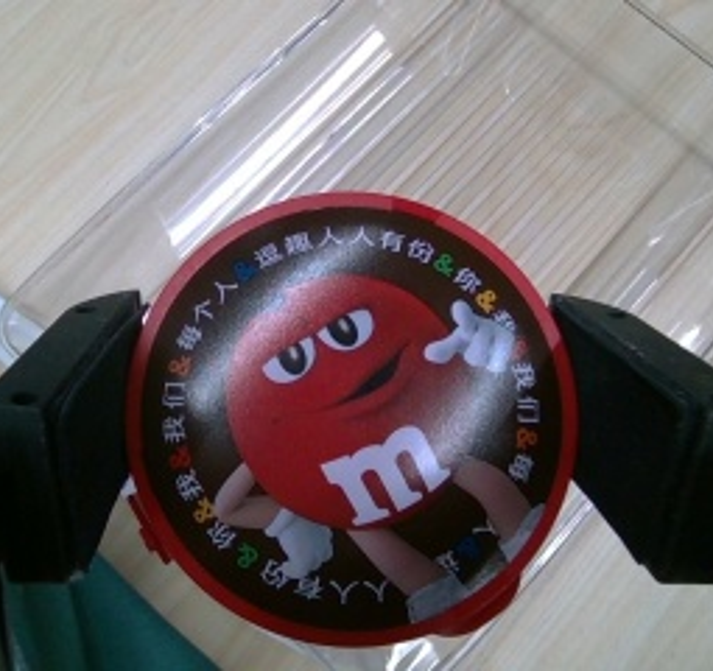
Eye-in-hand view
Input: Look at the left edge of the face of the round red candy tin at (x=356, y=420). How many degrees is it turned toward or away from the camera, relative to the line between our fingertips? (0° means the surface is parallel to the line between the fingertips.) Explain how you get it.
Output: Normal (right, down, forward): x=0.07, y=-0.16, z=-0.98
Line between the fingertips: x=1.00, y=0.00, z=0.08
Result: Away by 1 degree.
